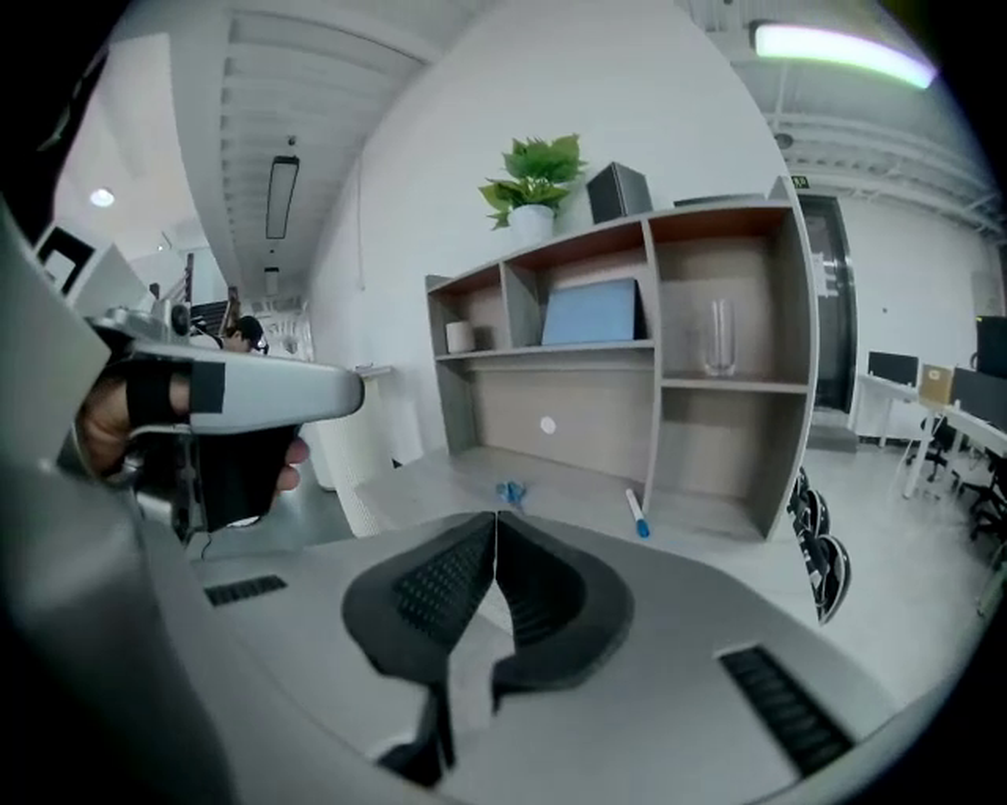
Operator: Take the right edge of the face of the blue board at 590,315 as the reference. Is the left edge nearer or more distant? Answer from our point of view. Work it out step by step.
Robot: Normal (right, down, forward): (-0.64, -0.17, -0.75)
Result: more distant
